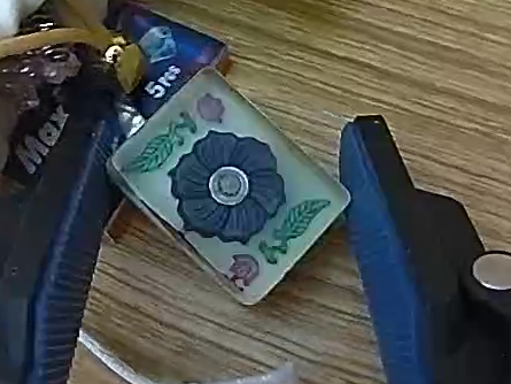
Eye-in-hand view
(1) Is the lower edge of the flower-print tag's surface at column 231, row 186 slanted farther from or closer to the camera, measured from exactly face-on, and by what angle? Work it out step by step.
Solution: Normal (right, down, forward): (0.01, -0.11, -0.99)
Result: closer to the camera by 7 deg
